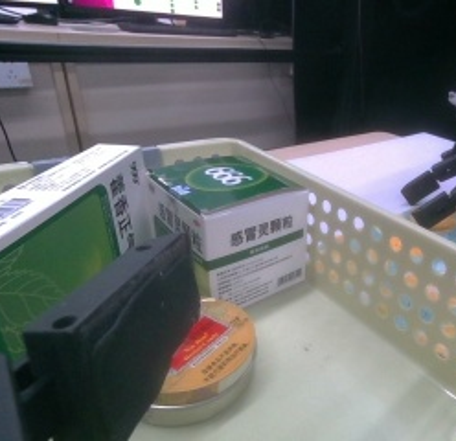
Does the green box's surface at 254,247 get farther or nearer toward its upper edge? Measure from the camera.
nearer
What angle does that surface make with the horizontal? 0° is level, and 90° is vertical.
87 degrees
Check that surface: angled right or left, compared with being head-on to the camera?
right
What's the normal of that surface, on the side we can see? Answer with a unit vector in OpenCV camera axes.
x=0.49, y=0.35, z=-0.80
